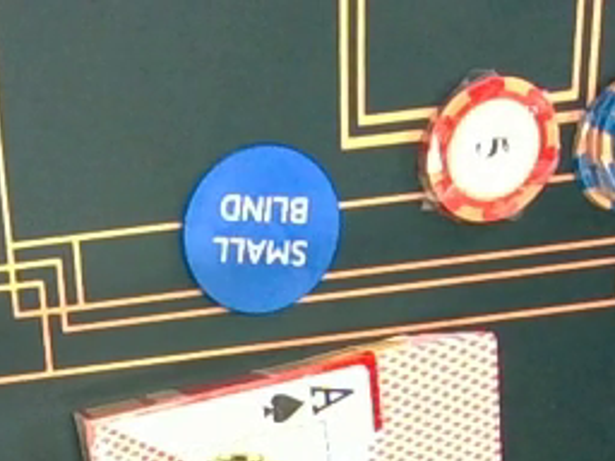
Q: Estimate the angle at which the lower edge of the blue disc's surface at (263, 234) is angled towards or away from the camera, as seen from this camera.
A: 3° towards the camera.
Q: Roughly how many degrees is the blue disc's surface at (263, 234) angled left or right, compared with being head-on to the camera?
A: 18° right.
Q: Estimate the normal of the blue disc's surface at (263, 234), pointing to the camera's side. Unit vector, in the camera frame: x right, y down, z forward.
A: (0.35, -0.05, -0.93)
